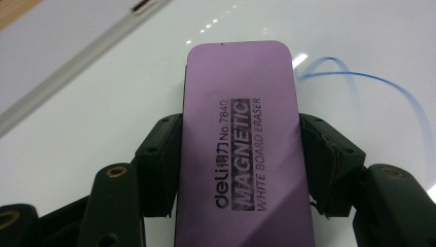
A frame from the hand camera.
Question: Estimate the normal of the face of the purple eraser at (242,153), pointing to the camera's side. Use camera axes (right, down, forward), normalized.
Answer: (-0.05, -0.33, -0.94)

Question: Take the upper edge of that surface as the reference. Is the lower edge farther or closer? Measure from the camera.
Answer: Closer.

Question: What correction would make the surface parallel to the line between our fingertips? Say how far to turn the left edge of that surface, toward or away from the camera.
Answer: Turn it toward the camera by 3°.

